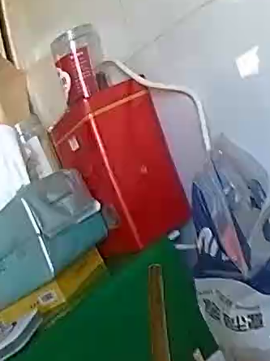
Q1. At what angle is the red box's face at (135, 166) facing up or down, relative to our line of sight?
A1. 10° up

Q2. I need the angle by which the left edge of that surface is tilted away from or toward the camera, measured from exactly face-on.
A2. 24° toward the camera

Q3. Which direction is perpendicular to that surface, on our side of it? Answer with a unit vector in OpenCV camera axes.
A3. [0.39, -0.13, -0.91]

